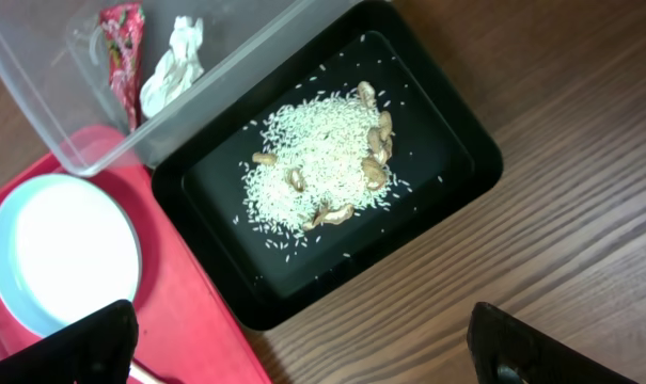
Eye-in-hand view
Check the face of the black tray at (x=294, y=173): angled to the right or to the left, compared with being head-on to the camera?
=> left
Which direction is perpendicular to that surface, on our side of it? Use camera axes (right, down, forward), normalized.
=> x=-0.11, y=0.08, z=-0.99
